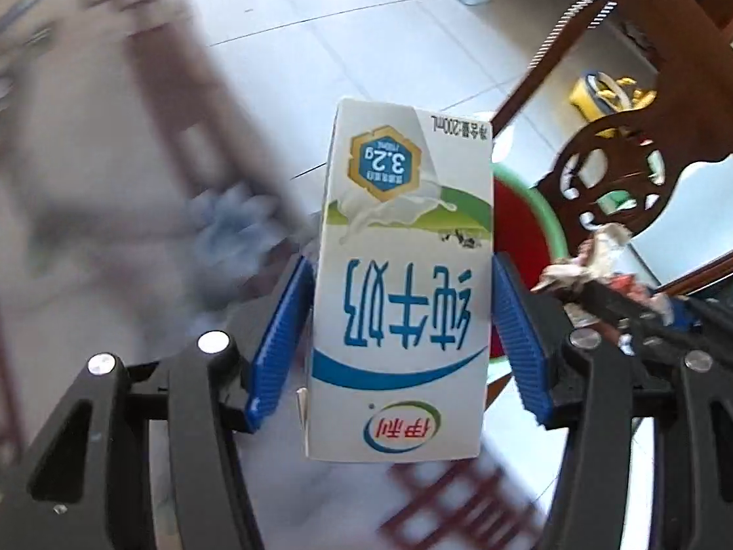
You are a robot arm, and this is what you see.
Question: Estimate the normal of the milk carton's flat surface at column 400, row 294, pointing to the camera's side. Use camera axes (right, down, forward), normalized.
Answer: [0.13, -0.06, -0.99]

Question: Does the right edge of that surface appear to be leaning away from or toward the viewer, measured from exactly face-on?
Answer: away from the viewer

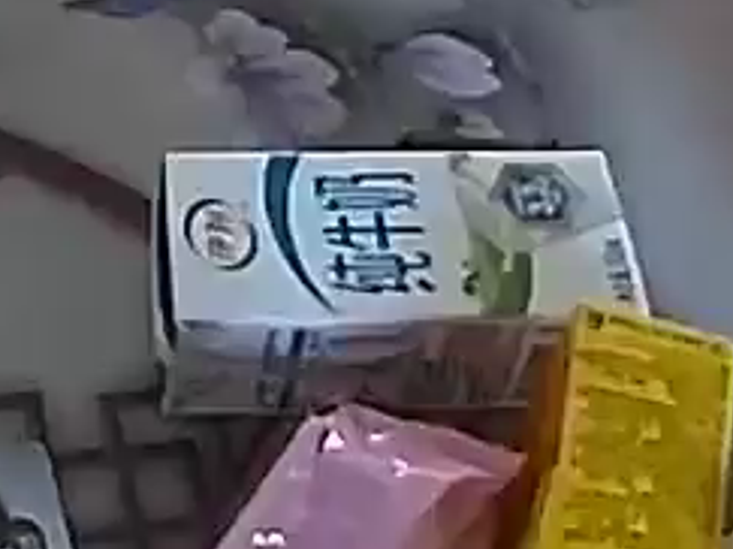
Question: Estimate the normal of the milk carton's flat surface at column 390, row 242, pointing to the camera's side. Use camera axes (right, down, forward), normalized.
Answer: [0.15, -0.63, -0.76]

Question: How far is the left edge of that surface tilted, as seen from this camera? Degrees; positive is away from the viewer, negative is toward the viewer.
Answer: -12

